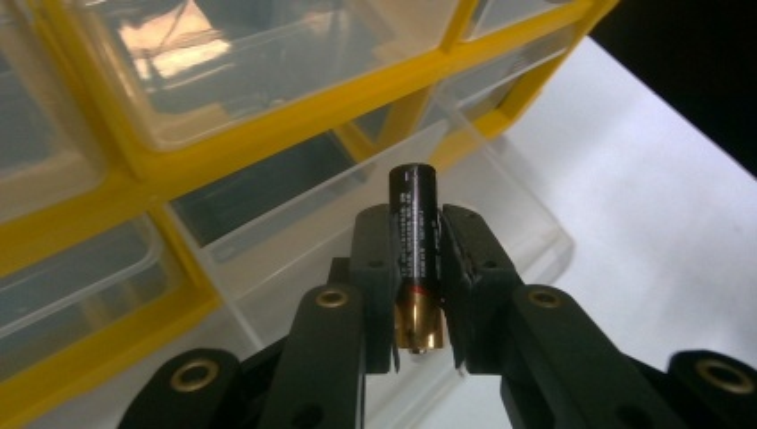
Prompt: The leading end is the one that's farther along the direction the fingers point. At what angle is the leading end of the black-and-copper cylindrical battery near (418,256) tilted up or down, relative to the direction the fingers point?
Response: 52° up

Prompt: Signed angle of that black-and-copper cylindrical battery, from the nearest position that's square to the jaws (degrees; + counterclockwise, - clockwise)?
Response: 0

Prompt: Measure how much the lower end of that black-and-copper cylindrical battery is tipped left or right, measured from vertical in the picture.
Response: 2° right

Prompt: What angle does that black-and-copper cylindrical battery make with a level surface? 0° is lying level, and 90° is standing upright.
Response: 7°

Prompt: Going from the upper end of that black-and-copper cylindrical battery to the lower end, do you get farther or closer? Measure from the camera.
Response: Closer

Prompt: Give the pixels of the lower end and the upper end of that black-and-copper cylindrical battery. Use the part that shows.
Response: (421,353) and (414,164)

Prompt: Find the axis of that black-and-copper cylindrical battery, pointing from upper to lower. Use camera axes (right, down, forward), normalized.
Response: (0.00, 0.94, -0.35)

